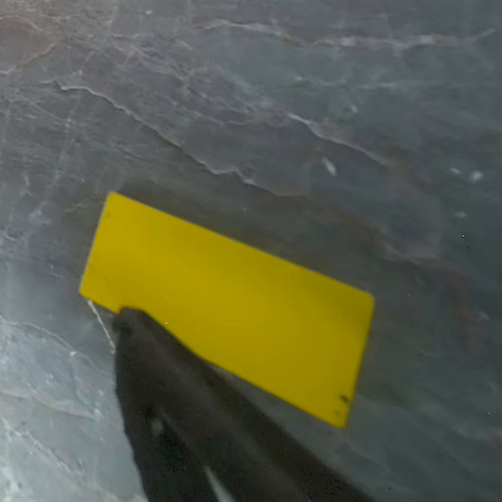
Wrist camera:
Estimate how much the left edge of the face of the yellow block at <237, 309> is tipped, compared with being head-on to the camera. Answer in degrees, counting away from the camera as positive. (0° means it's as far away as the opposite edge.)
-6
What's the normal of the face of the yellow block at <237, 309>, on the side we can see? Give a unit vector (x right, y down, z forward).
x=0.14, y=0.03, z=-0.99
